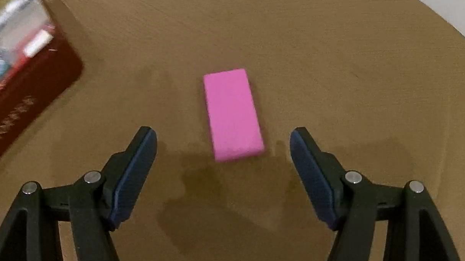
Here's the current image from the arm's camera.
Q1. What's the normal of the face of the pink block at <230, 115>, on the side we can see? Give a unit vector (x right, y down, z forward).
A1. [0.02, -0.30, -0.95]

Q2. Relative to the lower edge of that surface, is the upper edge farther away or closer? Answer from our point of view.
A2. Farther away.

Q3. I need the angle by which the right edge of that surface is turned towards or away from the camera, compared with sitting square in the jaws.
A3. Towards by 2 degrees.

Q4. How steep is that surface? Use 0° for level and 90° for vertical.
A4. 0 degrees.

